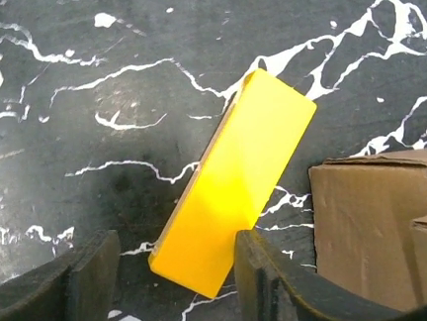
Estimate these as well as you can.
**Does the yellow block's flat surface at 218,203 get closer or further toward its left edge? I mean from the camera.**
closer

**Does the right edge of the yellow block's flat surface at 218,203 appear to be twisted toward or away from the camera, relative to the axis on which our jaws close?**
away

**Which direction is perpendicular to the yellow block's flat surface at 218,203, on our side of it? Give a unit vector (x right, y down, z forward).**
(0.27, 0.06, -0.96)

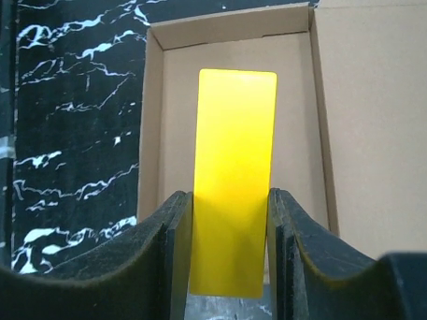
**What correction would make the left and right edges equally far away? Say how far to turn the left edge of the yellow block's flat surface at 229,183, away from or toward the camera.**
turn it toward the camera by 2°

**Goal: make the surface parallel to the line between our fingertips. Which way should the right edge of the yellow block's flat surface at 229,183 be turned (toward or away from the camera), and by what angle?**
turn it away from the camera by 1°

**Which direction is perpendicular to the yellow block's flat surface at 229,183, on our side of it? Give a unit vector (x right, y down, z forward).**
(-0.08, 0.10, -0.99)

